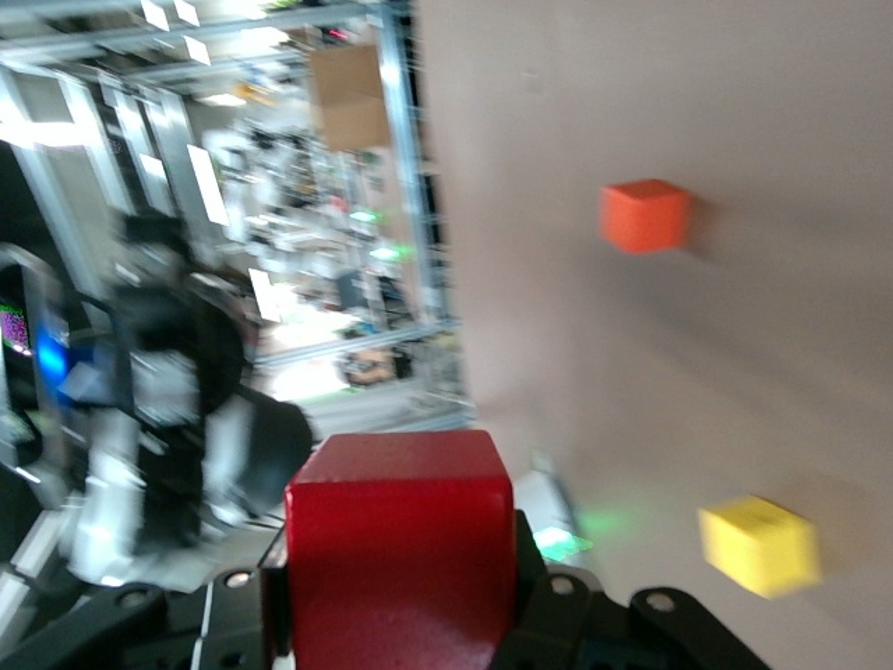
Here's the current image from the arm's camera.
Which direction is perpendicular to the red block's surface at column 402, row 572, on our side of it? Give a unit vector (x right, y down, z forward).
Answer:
x=-0.04, y=0.04, z=-1.00
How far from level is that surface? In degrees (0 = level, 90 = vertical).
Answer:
78 deg.
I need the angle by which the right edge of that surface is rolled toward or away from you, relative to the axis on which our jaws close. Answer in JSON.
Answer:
{"direction": "toward", "degrees": 3}
